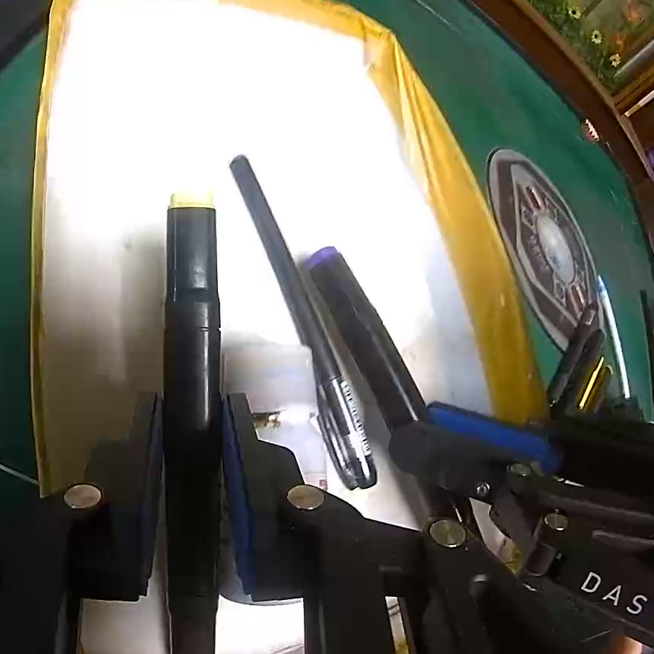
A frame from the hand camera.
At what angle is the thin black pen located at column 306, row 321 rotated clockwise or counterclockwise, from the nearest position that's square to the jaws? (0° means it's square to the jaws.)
Counterclockwise by 22°
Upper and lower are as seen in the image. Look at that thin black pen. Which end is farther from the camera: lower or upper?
The upper end
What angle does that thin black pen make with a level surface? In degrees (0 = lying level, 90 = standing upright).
2°
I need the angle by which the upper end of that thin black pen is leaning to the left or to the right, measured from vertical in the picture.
To the left by 21°
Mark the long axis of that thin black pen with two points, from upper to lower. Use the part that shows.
column 236, row 156 and column 367, row 488
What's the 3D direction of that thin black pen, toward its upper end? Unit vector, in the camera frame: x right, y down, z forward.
(-0.38, -0.92, 0.11)
